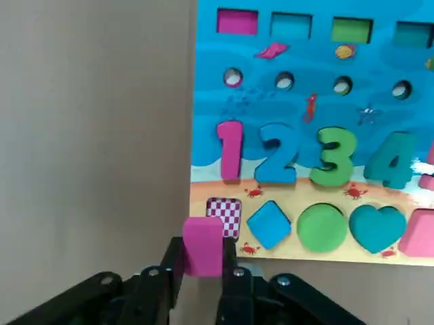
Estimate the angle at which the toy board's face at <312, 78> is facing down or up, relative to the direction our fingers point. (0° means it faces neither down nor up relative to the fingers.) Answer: Down by 4°.
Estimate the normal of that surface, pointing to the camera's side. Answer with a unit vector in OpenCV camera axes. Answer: [0.01, 0.18, -0.98]
